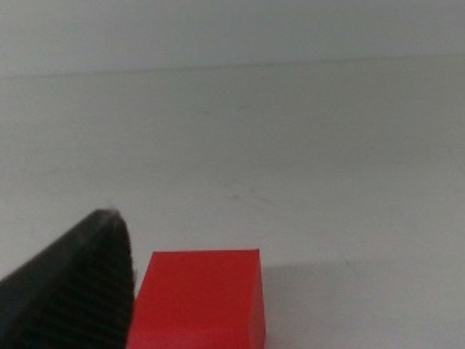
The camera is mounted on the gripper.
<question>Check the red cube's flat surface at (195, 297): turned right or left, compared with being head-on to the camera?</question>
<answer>Left.</answer>
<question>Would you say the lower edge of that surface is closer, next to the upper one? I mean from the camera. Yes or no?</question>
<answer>Yes.</answer>
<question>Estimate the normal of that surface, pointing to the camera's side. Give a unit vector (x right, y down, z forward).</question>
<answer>[-0.08, -0.84, -0.54]</answer>
